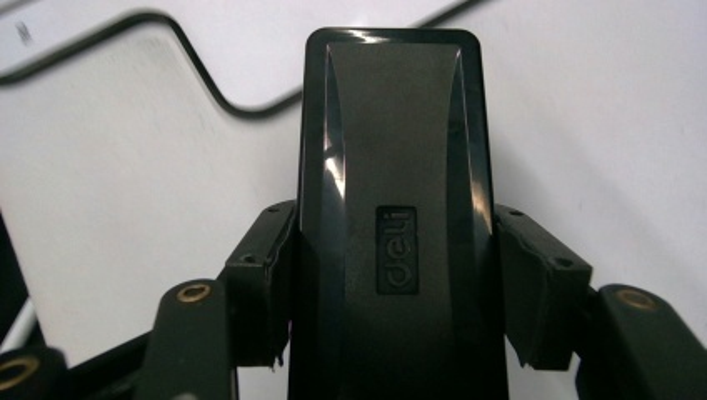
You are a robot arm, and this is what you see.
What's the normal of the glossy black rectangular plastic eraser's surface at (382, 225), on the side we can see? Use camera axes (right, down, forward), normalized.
[-0.02, -0.22, -0.98]
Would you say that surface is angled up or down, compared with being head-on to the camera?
up
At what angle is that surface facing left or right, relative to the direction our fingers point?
left by 2 degrees
